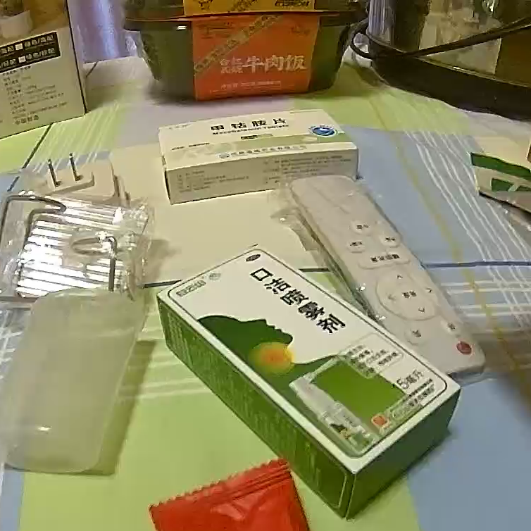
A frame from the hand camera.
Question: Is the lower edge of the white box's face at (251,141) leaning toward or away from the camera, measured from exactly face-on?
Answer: toward

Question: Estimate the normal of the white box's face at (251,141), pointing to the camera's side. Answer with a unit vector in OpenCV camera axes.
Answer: (-0.01, -0.77, -0.64)

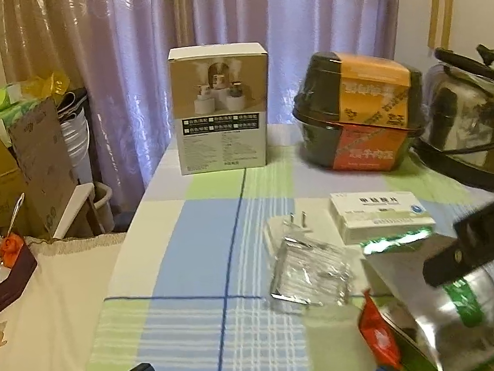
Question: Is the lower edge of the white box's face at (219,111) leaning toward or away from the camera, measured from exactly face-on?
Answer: away

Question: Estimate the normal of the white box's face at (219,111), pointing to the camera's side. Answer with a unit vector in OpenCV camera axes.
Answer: (0.15, 0.50, -0.86)

